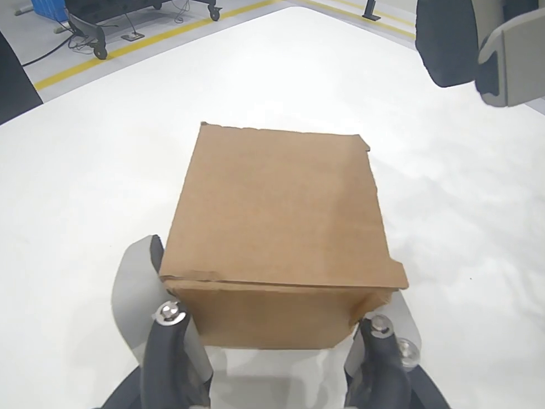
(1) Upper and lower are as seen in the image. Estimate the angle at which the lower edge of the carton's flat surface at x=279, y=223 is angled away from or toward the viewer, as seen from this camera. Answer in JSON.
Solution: {"direction": "toward", "degrees": 38}
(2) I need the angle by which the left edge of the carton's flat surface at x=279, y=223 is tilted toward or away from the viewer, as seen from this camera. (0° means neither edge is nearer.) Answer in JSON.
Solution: {"direction": "toward", "degrees": 6}
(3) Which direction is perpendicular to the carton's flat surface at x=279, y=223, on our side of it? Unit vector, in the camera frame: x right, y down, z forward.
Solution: [0.06, -0.67, -0.74]
